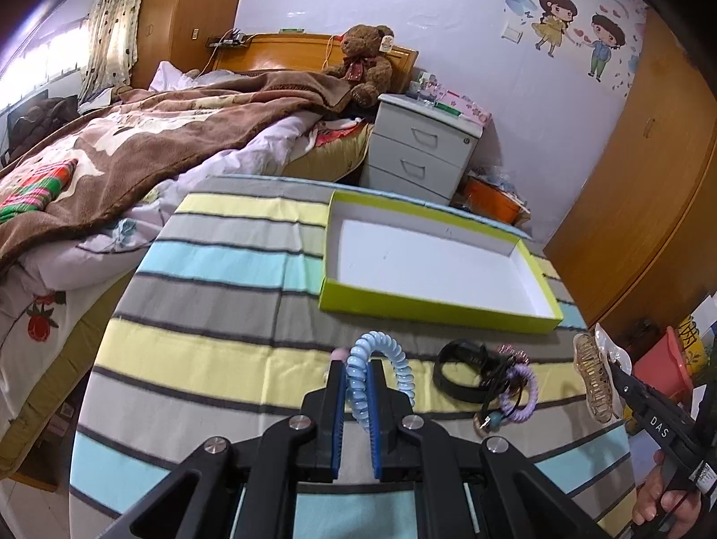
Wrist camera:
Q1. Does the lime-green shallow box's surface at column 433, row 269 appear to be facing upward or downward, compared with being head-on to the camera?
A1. Upward.

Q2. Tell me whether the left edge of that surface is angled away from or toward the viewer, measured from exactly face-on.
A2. Toward the viewer.

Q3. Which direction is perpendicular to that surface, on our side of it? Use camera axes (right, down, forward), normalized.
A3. [0.24, -0.70, -0.67]

